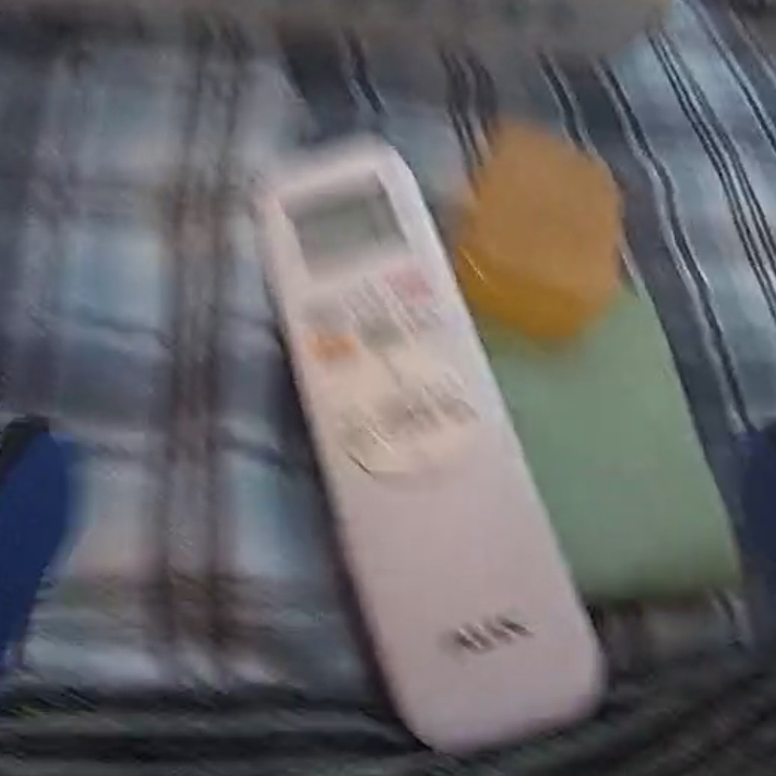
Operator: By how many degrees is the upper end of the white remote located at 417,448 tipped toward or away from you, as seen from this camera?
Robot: Away by 20°.
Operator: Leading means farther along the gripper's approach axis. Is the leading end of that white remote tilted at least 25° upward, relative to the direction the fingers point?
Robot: Yes.
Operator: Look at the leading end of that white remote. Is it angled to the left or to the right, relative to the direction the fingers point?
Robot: Left.
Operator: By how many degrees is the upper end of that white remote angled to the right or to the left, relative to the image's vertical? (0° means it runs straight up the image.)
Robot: Left by 19°.
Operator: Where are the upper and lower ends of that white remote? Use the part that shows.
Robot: 316,152 and 523,740
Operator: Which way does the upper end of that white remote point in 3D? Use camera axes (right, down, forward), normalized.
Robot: [-0.30, -0.88, 0.37]
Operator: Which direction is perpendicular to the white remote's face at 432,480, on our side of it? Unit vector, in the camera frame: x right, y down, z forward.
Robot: [-0.11, -0.36, -0.93]
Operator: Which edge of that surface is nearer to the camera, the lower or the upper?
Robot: Lower.
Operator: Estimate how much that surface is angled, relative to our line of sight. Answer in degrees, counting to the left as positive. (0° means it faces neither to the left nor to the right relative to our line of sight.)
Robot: 4
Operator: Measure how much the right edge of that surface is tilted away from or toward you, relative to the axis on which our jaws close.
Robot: Toward by 6°.
